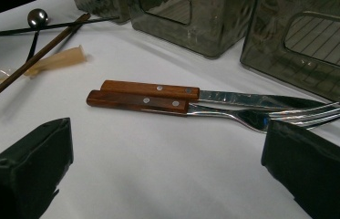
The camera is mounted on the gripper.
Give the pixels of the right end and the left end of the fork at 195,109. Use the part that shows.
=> 338,126 and 87,96
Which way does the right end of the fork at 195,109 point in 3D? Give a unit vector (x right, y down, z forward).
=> x=0.98, y=0.12, z=-0.13
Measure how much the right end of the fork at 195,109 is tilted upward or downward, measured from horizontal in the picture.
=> 7° down
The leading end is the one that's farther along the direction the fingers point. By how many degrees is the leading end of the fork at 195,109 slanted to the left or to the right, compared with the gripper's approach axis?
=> 74° left
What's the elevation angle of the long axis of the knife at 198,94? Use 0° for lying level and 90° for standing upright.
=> 3°
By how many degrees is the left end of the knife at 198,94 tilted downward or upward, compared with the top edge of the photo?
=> 6° up
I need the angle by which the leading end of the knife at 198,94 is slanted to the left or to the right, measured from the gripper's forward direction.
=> 74° left
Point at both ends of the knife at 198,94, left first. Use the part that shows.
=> 100,84 and 324,108
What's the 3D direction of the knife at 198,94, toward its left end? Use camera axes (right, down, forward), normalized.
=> x=-0.98, y=-0.13, z=0.12
